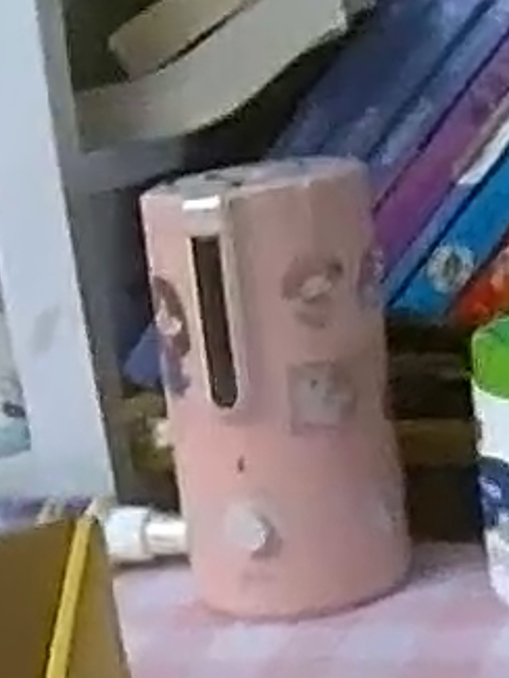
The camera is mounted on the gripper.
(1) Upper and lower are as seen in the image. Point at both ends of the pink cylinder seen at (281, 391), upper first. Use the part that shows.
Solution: (262, 163) and (304, 619)
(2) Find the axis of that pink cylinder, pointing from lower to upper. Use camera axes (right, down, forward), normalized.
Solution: (-0.11, -0.98, -0.19)
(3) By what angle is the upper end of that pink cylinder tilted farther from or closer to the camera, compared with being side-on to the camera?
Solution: 13 degrees closer
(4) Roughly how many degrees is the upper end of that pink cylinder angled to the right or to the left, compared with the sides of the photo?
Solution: 5 degrees left
